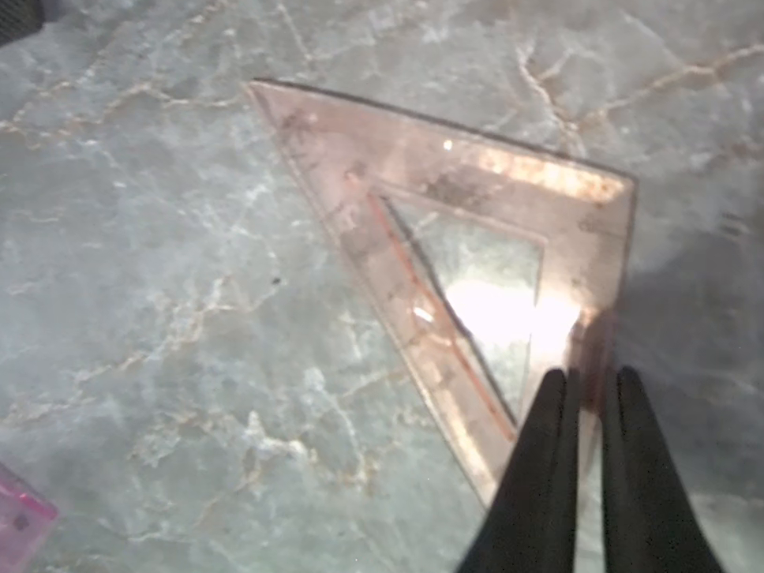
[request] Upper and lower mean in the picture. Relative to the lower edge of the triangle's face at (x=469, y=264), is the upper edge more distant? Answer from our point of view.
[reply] no
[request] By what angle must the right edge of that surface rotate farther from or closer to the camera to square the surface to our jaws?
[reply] turn it farther from the camera by 18°
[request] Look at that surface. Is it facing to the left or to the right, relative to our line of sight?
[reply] to the left
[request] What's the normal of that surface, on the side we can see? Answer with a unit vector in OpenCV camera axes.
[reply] x=-0.61, y=0.38, z=-0.69
